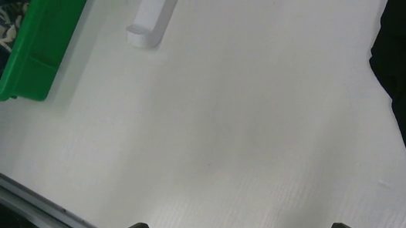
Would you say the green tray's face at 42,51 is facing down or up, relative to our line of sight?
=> down
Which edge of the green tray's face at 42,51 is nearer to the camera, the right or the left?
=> left
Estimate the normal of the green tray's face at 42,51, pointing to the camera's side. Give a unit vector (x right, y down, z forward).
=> [0.88, 0.40, -0.26]
